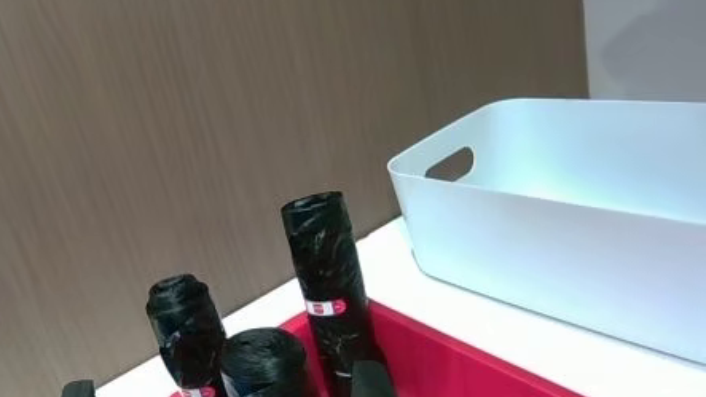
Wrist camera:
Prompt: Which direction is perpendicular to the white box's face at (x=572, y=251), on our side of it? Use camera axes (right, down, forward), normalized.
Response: (-0.68, 0.48, -0.56)

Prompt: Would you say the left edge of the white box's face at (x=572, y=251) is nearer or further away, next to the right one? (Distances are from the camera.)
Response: further away

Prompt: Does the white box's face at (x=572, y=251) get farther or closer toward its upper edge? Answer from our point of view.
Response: closer

